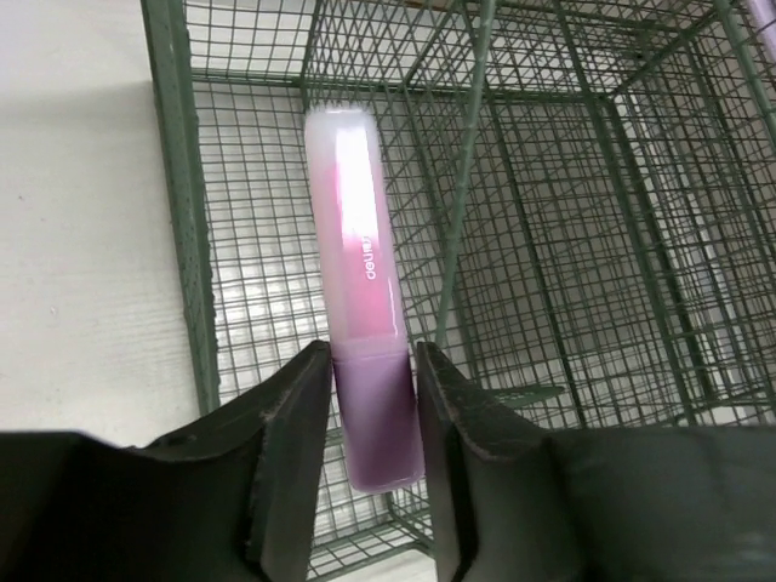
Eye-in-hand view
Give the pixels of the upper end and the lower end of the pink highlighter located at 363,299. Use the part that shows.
336,108 and 391,490

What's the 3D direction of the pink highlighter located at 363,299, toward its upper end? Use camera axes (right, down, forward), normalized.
(-0.15, -0.99, 0.09)

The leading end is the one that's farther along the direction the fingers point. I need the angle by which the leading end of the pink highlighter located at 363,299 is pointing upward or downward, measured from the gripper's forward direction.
Up by 35 degrees.

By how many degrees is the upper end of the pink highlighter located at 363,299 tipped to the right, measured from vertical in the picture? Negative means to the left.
-8

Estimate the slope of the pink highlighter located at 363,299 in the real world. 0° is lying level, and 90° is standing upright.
7 degrees.

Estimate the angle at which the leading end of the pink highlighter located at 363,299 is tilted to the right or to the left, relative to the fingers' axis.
Left by 10 degrees.

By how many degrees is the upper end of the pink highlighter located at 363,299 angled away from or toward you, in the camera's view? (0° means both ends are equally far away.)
Away by 5 degrees.

